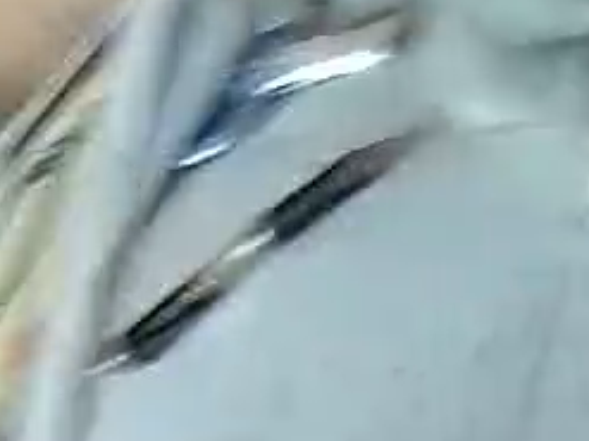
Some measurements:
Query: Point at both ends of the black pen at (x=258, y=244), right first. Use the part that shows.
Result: (x=416, y=124) and (x=106, y=371)
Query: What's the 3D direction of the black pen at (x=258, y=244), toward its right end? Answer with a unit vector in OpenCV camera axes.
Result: (0.65, -0.46, -0.61)
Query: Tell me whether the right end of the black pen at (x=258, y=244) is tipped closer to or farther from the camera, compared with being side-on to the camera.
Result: Closer to the camera
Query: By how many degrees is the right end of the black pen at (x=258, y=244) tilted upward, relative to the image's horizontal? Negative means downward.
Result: 38
